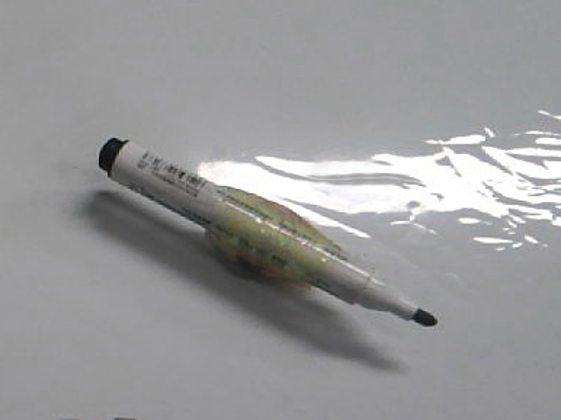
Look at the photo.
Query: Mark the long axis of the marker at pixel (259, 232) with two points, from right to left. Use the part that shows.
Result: (433, 326) and (102, 147)
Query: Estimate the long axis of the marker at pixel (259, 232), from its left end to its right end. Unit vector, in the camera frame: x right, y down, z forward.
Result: x=0.87, y=0.49, z=-0.01
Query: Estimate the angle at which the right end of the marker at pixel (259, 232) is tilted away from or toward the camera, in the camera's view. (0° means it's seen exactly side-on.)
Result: toward by 1°
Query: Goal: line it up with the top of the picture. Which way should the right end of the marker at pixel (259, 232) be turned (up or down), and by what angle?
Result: turn it up by 28°
